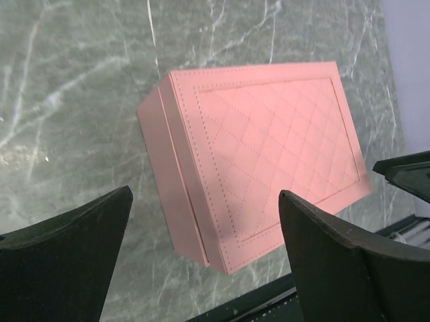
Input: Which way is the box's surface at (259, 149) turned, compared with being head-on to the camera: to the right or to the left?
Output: right
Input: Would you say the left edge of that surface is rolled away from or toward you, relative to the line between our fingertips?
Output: toward
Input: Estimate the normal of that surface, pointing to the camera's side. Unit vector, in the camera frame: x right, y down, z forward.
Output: (0.50, -0.13, -0.85)
